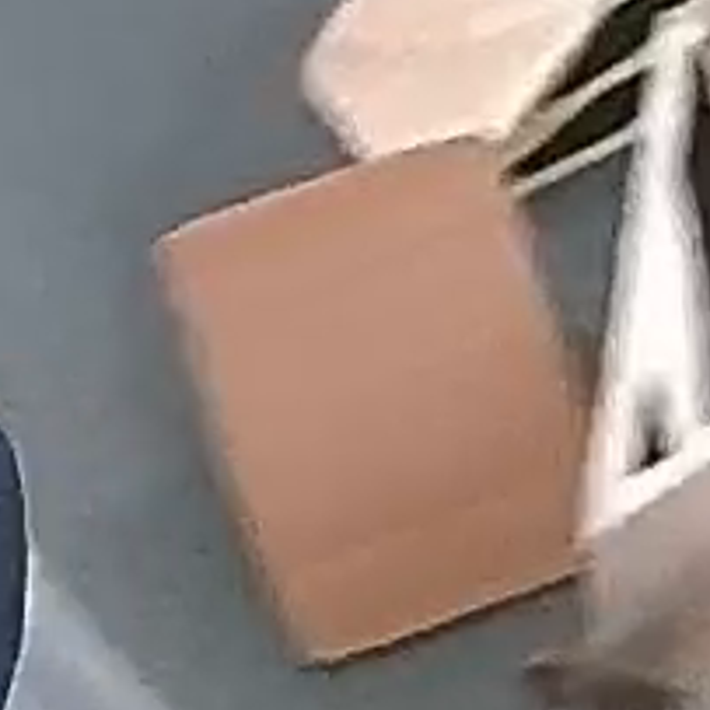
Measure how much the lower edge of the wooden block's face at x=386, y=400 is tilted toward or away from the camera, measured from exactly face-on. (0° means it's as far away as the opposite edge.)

2° away from the camera

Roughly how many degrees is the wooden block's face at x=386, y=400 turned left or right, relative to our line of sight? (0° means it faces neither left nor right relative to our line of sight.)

9° right

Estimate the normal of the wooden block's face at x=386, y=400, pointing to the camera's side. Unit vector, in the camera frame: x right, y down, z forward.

[0.15, 0.02, -0.99]

